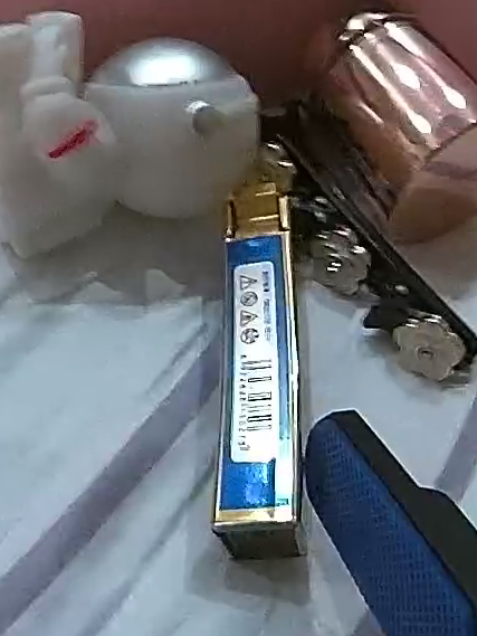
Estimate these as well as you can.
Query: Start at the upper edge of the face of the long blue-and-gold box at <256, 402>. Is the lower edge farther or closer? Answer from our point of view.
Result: closer
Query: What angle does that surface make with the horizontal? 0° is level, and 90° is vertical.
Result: 14 degrees
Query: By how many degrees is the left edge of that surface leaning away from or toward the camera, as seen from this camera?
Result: away from the camera by 1 degree
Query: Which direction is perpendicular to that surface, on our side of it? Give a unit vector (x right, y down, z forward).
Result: (-0.05, -0.60, -0.80)
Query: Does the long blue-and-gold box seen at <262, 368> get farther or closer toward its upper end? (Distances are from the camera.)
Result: farther
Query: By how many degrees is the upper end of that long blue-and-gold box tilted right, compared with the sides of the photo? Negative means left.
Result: -1
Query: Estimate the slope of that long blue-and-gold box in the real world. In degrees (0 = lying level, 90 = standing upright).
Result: 2 degrees
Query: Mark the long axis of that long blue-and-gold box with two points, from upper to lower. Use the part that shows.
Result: <253, 179> and <259, 557>
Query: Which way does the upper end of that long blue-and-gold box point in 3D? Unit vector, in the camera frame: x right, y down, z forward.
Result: (-0.01, -0.80, 0.60)
